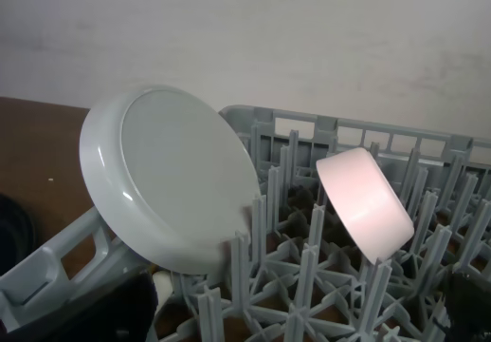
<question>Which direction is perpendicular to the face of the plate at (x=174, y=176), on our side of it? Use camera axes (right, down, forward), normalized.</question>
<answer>[0.74, -0.40, -0.54]</answer>
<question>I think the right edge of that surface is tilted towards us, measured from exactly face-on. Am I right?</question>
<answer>no</answer>
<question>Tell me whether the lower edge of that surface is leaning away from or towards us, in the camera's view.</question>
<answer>towards</answer>
